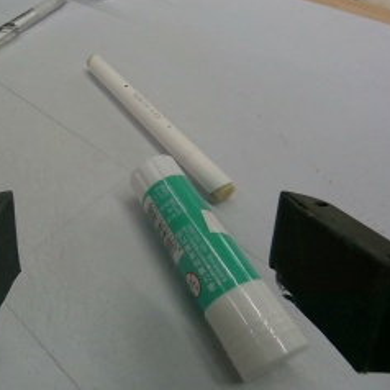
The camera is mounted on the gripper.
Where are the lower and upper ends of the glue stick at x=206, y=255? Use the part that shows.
x=280, y=364 and x=144, y=162

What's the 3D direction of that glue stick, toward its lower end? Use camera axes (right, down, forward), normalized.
[0.52, 0.72, -0.46]

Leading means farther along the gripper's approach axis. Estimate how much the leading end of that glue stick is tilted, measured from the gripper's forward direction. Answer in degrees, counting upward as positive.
33

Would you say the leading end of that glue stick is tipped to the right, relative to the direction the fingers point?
no

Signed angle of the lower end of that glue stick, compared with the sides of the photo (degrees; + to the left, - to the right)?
-34

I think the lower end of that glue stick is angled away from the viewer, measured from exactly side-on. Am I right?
no

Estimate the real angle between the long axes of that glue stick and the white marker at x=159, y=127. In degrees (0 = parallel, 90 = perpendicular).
6°

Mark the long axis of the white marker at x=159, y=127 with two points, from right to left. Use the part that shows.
x=228, y=195 and x=89, y=58

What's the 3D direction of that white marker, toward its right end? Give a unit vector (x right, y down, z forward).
[0.61, 0.67, -0.43]

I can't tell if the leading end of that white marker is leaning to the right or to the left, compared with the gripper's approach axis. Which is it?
left

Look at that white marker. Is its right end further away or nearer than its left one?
nearer

